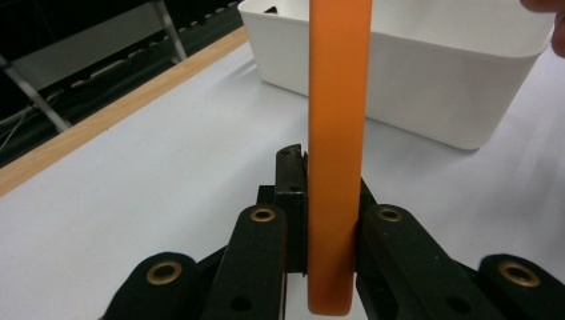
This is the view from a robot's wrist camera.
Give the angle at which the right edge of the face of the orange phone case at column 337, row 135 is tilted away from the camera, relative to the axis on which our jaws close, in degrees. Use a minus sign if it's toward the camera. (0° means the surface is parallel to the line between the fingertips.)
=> -5
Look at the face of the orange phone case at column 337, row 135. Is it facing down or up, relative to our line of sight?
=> down
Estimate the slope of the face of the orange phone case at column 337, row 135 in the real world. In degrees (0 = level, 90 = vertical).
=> 56°
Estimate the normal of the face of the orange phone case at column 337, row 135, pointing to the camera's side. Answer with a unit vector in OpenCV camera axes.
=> x=-0.09, y=0.23, z=-0.97
